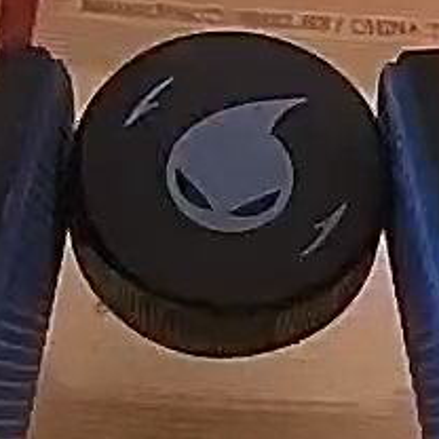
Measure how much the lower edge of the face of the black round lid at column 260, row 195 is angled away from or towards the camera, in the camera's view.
12 deg towards
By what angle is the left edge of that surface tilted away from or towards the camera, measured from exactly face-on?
4 deg towards
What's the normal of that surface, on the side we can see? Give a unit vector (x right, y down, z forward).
x=0.05, y=-0.19, z=-0.98
